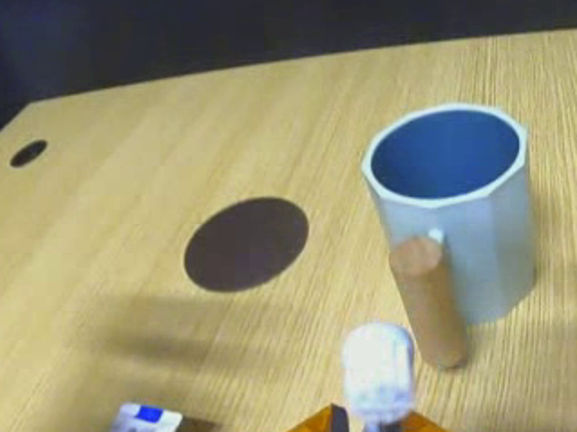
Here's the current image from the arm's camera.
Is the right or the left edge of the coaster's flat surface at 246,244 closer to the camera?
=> right
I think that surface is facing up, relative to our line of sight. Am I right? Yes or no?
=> yes
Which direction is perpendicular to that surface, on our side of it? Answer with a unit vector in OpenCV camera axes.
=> [-0.38, -0.66, -0.65]
